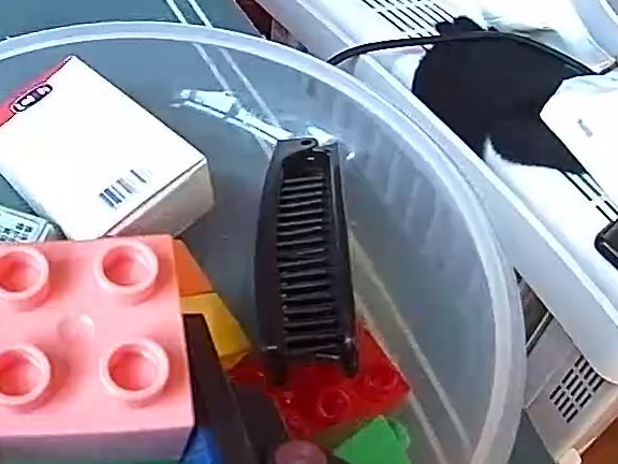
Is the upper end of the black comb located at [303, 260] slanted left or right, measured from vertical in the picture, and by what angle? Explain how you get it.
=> Ends: upper [296, 139]; lower [304, 381]
Result: Left by 2°
